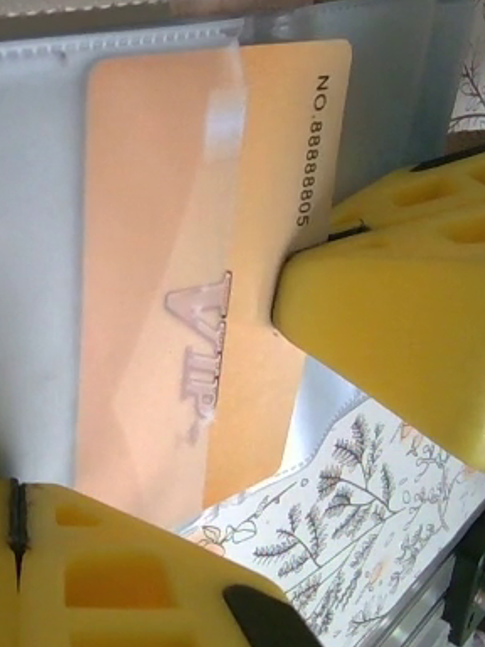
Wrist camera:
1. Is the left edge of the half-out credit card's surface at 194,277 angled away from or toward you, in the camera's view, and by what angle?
toward by 53°
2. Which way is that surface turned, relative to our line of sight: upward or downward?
down
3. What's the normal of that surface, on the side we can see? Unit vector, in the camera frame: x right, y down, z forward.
[0.79, 0.35, -0.50]
